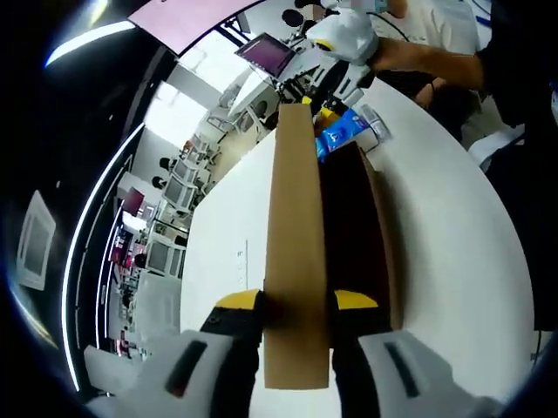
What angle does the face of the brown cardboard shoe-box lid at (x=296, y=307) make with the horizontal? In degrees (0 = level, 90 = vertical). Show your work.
Normal (right, down, forward): (-0.14, -0.50, -0.85)
Up: (-0.70, -0.39, -0.60)
Result: 36 degrees.
